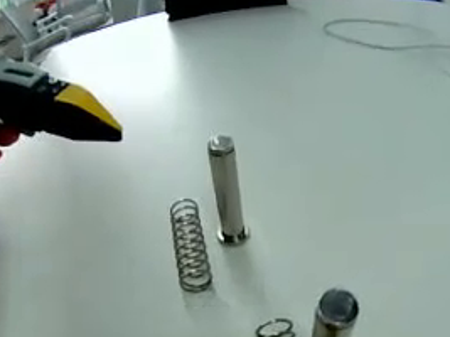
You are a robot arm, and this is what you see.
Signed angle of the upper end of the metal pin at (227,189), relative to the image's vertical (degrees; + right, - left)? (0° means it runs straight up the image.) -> -8
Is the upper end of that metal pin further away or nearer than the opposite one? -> nearer
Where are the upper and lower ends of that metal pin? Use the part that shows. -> (219,135) and (235,244)
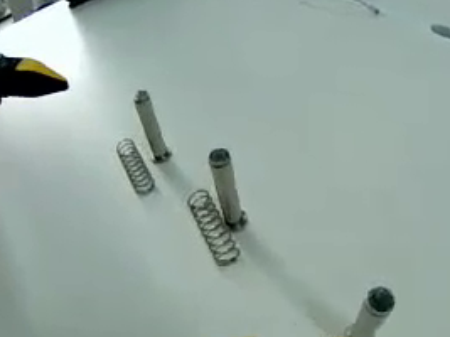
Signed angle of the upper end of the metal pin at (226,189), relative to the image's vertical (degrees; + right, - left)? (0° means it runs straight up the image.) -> -14
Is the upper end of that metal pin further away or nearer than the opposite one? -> nearer
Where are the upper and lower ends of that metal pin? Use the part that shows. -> (216,148) and (237,229)
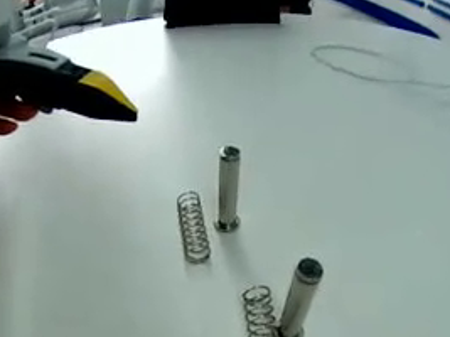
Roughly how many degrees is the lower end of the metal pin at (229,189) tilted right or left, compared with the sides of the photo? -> left by 1 deg
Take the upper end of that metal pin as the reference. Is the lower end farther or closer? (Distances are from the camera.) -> farther
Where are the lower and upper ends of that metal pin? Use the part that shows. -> (228,231) and (230,147)
